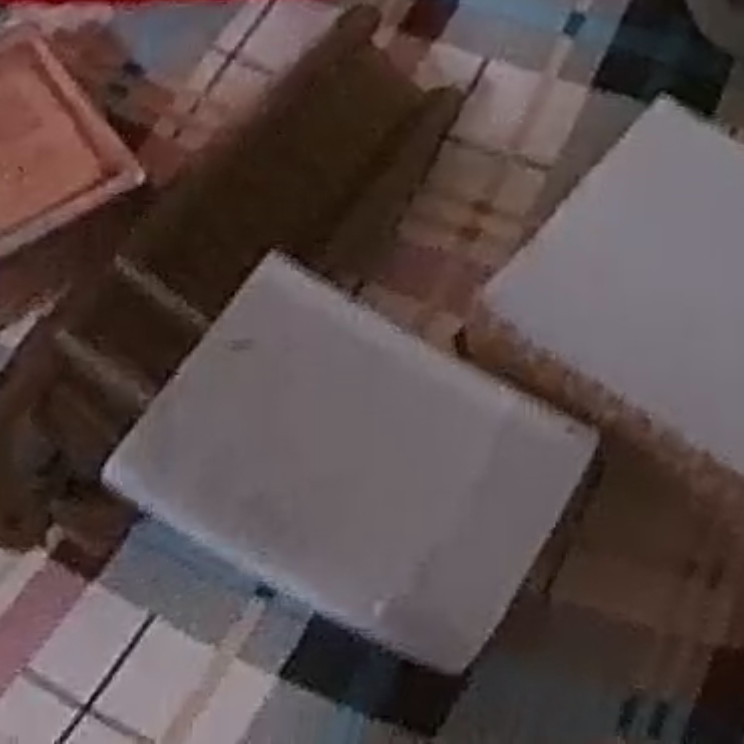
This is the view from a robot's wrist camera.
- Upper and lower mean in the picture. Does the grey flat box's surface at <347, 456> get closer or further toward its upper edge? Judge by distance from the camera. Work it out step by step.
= Normal (right, down, forward): (0.14, -0.23, -0.96)
Result: Further.
